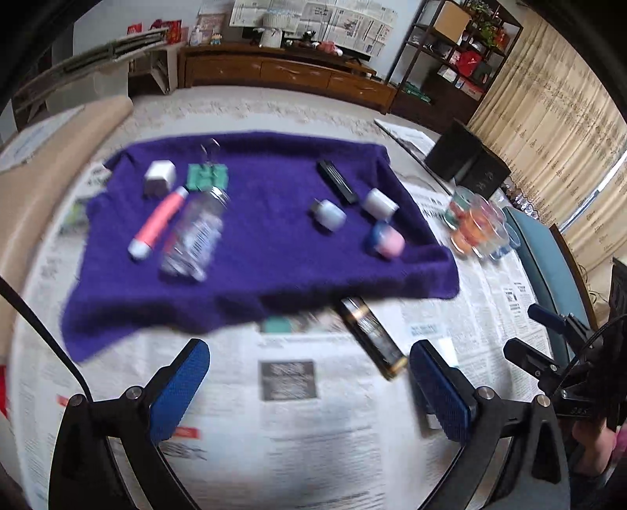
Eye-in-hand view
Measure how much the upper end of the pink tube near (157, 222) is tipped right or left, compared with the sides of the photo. right by 36 degrees
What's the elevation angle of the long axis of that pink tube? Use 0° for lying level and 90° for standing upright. 1 degree
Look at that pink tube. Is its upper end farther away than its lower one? yes
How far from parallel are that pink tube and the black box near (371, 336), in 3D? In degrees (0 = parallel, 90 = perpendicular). 47 degrees
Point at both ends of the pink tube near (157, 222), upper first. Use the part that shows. (184, 188) and (133, 257)
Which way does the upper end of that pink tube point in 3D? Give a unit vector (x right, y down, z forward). x=0.18, y=-0.76, z=0.63
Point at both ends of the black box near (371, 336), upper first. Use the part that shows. (344, 297) and (398, 374)
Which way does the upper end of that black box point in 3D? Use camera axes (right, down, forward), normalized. x=-0.56, y=-0.76, z=0.33
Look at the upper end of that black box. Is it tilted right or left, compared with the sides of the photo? left
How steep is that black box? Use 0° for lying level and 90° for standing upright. 1 degree
